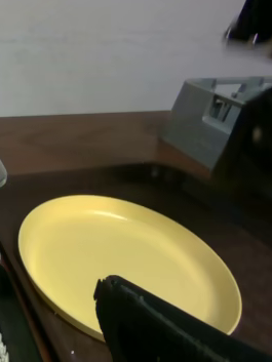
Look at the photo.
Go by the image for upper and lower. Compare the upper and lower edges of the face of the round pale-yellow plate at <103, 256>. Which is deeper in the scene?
upper
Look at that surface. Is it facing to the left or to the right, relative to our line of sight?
right
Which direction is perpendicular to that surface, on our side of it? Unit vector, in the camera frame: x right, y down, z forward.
[0.31, -0.83, -0.47]
